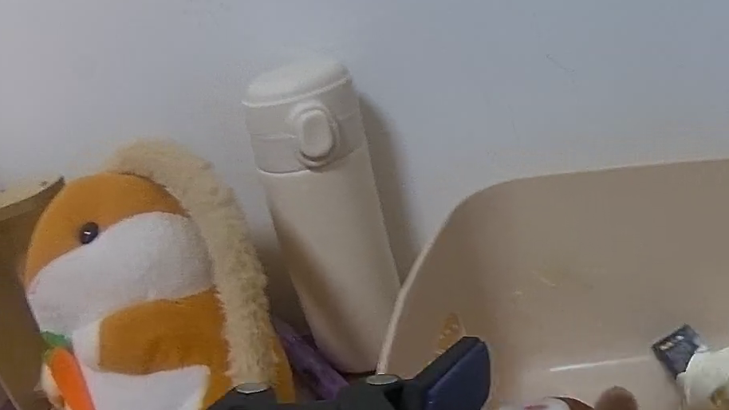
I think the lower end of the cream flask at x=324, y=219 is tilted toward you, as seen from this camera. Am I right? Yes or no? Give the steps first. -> Ends: lower x=367, y=372; upper x=296, y=63
Axis, upper to lower (right, down, forward): [0.18, 0.90, 0.40]
Result: No.
